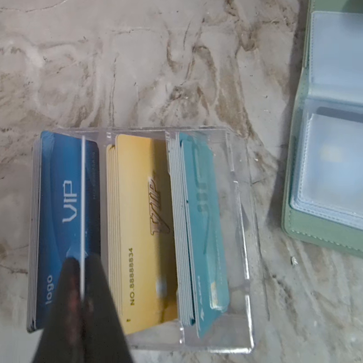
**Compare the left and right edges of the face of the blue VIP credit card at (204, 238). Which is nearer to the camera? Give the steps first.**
Normal (right, down, forward): (0.93, -0.06, -0.36)
Result: the left edge

